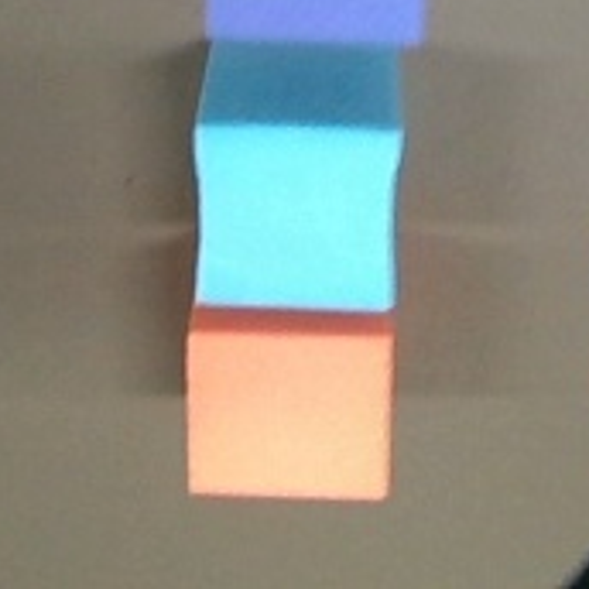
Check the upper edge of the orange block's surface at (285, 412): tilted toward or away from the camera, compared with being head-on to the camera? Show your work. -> Normal (right, down, forward): (-0.04, 0.57, -0.82)
Result: toward the camera
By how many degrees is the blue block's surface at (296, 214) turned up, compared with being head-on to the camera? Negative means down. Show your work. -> Normal (right, down, forward): (-0.05, 0.61, -0.79)
Result: -34
